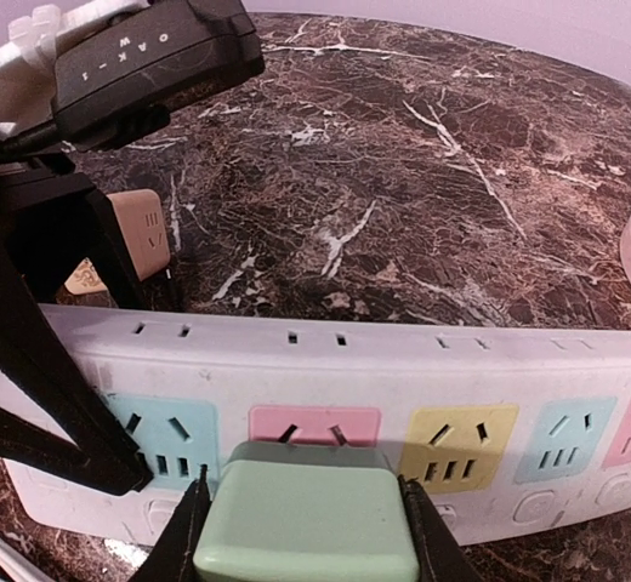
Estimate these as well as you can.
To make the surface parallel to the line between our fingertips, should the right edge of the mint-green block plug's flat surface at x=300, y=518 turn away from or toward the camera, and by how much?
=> Turn it 4° toward the camera.
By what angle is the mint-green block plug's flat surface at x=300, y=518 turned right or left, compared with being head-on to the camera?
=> 4° right.
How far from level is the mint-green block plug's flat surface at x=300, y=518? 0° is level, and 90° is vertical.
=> 49°.
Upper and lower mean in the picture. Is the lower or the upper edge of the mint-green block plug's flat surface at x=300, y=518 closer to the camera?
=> The lower edge.
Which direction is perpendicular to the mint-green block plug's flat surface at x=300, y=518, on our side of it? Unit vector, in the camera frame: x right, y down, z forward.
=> (0.06, -0.98, -0.21)
